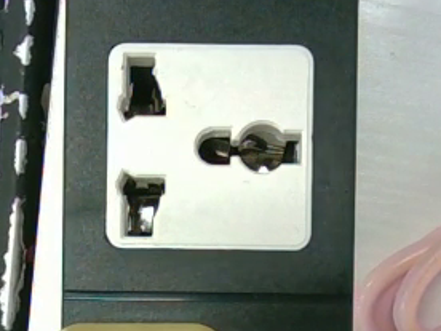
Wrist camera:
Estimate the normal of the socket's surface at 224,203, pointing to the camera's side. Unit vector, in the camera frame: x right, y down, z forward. [0.01, -0.20, -0.98]
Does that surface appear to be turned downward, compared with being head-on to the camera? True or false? false
